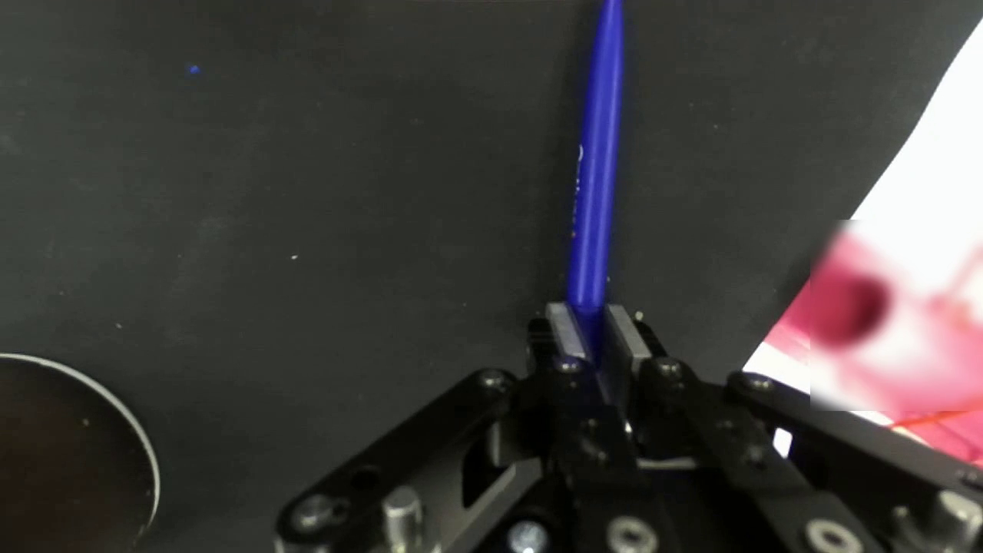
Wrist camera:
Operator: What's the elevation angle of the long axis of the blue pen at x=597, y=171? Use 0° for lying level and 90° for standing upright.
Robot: 3°
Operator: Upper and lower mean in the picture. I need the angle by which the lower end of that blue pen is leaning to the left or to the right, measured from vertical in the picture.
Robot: Left by 5°
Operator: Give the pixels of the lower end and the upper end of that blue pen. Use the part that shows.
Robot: x=583, y=322 and x=613, y=0
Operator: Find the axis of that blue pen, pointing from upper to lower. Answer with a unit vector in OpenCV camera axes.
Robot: [-0.05, 0.98, 0.19]
